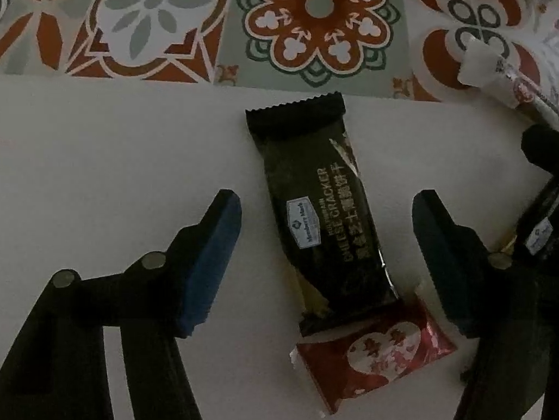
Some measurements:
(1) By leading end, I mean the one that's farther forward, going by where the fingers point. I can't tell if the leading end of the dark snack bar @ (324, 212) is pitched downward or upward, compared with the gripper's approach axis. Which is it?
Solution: Up
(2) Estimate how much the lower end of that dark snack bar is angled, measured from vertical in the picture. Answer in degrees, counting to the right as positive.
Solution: 15
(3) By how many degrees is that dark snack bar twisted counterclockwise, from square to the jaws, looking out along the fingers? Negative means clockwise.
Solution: 18
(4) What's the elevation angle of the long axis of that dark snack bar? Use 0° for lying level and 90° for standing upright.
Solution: 2°
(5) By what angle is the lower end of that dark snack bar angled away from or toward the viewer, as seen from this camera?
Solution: 6° toward
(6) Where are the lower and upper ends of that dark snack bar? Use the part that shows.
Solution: (354, 324) and (295, 99)
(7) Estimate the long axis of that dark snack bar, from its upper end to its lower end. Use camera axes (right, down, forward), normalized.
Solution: (0.21, 0.97, -0.13)
